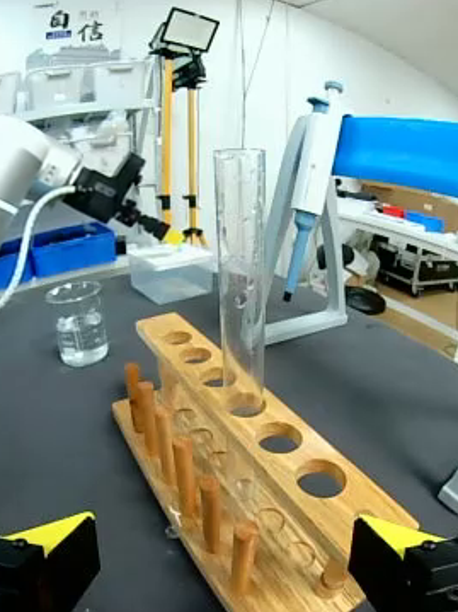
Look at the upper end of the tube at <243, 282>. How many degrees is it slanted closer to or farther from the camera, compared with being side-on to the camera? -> 23° closer to the camera.
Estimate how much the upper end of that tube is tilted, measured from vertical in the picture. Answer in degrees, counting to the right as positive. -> -2
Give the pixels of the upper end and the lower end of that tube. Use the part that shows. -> <239, 150> and <246, 416>
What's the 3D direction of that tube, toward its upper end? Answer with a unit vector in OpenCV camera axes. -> x=-0.04, y=-0.92, z=-0.40
